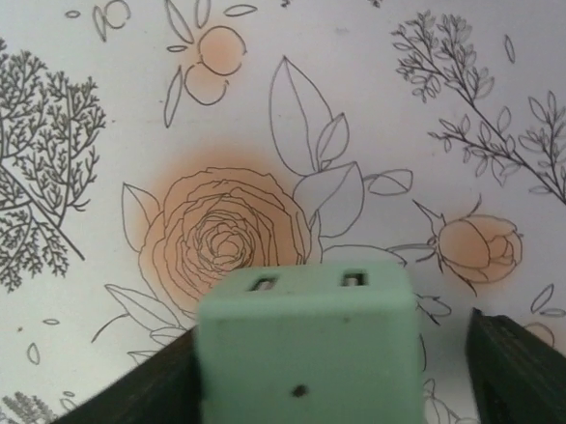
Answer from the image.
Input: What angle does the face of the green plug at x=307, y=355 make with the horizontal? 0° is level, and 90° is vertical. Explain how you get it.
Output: Normal (right, down, forward): x=-0.23, y=0.09, z=-0.97
Up: x=-0.18, y=0.16, z=-0.97
Result: 5°.
